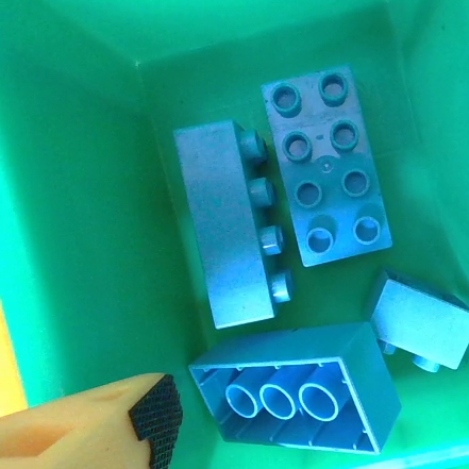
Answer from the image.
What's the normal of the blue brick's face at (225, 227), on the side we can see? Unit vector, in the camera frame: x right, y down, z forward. [-0.20, 0.02, -0.98]
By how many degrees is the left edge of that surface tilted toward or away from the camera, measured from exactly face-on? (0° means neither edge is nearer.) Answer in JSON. {"direction": "away", "degrees": 13}
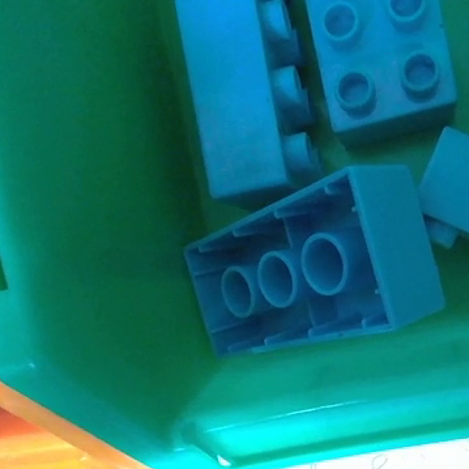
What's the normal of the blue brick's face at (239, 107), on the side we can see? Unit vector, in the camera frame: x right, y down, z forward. [-0.38, -0.06, -0.92]
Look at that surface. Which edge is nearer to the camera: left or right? right
